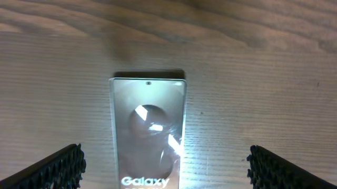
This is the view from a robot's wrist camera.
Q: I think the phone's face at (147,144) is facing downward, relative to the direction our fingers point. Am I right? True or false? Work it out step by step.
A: Normal (right, down, forward): [0.03, 0.31, -0.95]
Fingers: [0.01, -0.44, 0.90]
Result: False
